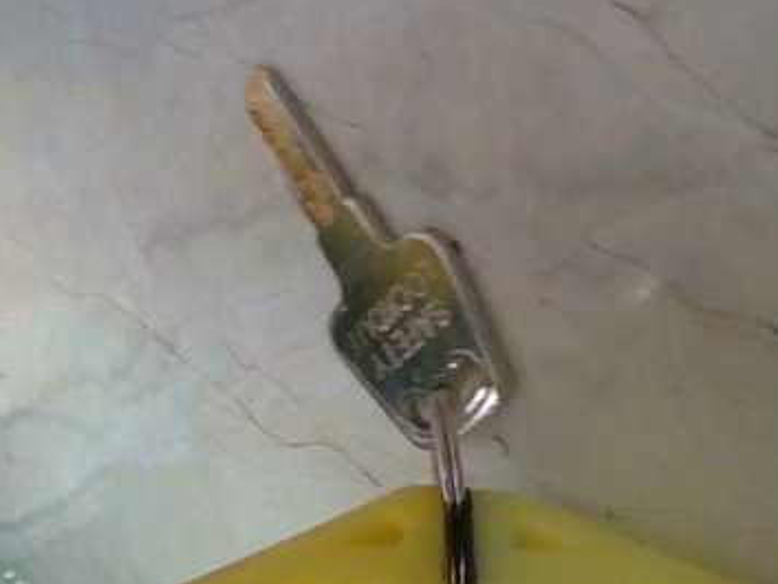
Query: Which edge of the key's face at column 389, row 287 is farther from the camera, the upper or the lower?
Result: the lower edge
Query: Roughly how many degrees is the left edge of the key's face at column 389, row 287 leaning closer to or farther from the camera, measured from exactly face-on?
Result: farther from the camera by 48°
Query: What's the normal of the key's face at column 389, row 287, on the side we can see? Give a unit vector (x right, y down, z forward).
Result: [-0.72, 0.25, -0.65]
